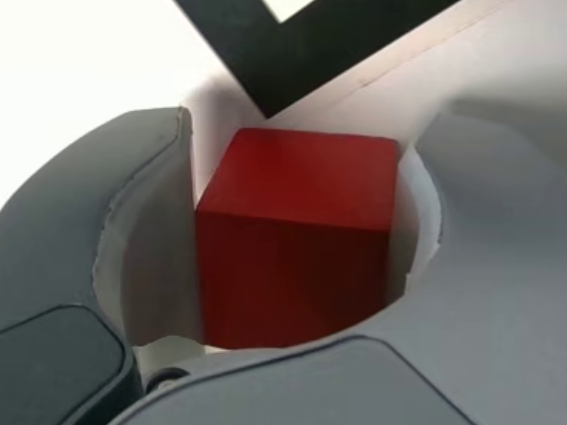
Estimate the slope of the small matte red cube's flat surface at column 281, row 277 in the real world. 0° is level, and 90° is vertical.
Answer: 10°.
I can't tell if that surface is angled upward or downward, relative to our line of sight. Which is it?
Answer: Down.
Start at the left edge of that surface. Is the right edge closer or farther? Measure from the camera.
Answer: Closer.
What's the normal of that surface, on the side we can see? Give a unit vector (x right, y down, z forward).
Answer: [-0.17, 0.40, -0.90]
